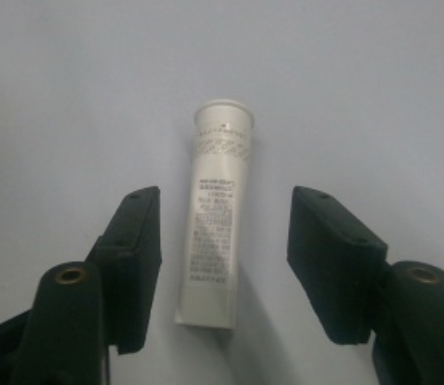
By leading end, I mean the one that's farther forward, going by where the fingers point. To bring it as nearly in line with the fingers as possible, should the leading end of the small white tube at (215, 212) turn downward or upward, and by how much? turn it down by 47 deg
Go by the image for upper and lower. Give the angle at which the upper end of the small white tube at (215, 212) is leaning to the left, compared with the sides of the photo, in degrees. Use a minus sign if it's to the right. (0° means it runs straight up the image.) -7
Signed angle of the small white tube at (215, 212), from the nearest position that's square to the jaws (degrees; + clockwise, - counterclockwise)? 11
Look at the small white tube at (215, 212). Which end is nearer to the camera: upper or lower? lower
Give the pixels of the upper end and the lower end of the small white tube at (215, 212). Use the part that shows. (228, 101) and (201, 327)
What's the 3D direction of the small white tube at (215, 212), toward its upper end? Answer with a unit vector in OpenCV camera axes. x=0.10, y=-0.90, z=0.43
